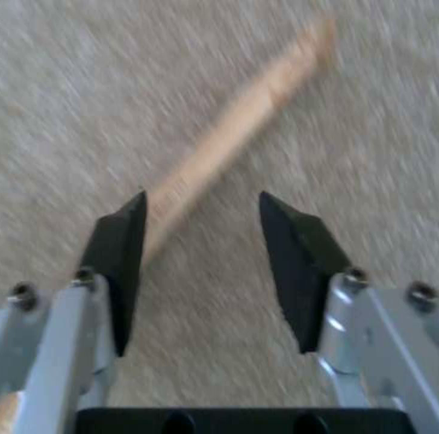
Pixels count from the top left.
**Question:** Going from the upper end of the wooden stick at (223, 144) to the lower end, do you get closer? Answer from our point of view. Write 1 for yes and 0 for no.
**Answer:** 1

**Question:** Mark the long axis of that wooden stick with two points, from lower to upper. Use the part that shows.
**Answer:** (131, 246) and (332, 20)

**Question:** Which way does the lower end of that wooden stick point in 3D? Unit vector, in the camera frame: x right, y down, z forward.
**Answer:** x=-0.73, y=0.64, z=-0.25

